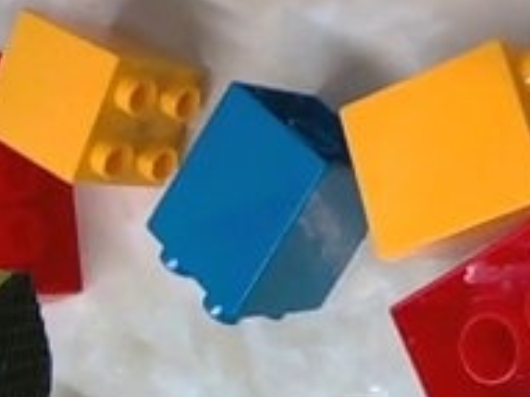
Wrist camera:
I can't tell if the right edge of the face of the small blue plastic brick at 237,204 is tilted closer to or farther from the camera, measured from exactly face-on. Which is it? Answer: closer to the camera
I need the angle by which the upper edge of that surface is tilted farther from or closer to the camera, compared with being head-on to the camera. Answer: farther from the camera by 2 deg
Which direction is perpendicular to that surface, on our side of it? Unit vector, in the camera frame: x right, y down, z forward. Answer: [-0.60, -0.03, -0.80]
